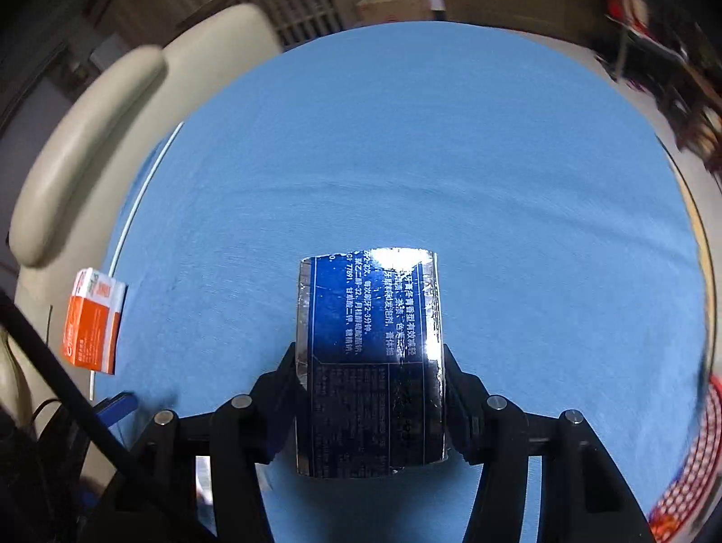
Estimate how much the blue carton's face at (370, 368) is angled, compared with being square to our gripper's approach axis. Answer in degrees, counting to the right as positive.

-8

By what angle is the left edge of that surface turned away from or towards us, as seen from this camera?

6° away

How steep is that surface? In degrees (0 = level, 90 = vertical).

9°

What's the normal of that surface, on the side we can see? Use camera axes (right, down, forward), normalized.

(-0.13, -0.35, -0.93)

